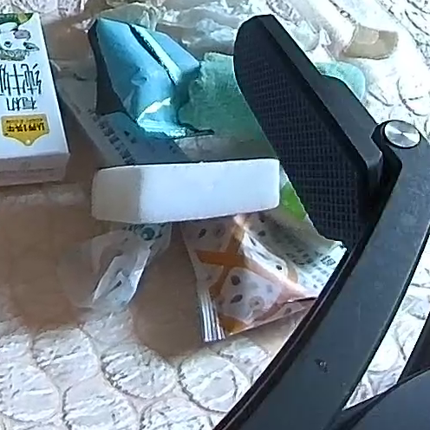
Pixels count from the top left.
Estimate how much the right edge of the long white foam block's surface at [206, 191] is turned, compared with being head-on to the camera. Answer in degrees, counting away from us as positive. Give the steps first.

Normal (right, down, forward): x=0.55, y=0.07, z=-0.83
Result: 33

